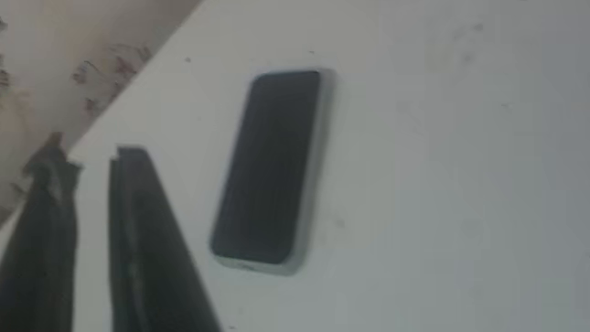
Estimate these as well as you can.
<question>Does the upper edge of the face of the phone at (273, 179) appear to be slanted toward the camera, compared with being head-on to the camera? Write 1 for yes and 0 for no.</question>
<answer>0</answer>
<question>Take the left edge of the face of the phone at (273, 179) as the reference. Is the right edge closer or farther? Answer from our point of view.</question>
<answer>Closer</answer>
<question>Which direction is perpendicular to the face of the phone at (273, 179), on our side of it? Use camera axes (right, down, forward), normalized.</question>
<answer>x=-0.46, y=-0.52, z=-0.72</answer>
